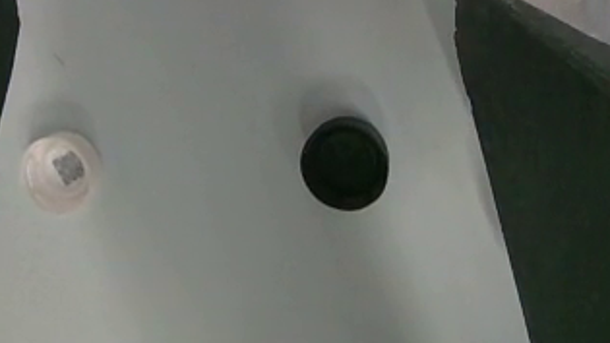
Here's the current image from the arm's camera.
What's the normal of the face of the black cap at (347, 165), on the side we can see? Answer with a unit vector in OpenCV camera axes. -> x=-0.17, y=0.27, z=-0.95
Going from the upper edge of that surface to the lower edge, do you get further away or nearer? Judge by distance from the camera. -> Further away.
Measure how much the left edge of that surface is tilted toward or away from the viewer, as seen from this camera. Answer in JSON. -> {"direction": "away", "degrees": 7}
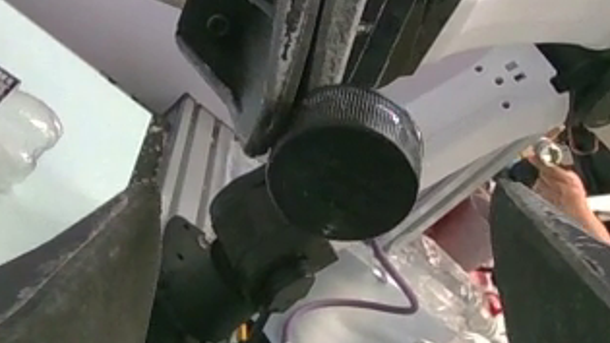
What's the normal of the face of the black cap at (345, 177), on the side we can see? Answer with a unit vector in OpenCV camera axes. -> x=-0.16, y=0.60, z=-0.79
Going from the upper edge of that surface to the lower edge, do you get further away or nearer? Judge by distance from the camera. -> Further away.
